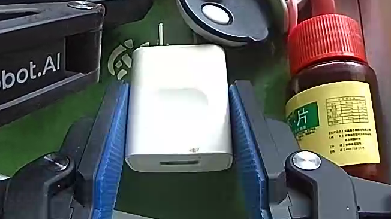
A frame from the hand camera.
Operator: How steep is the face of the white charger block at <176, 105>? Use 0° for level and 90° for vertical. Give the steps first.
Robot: Normal (right, down, forward): [0.01, -0.39, -0.92]
Up: [-0.05, -0.39, -0.92]
Result: 4 degrees
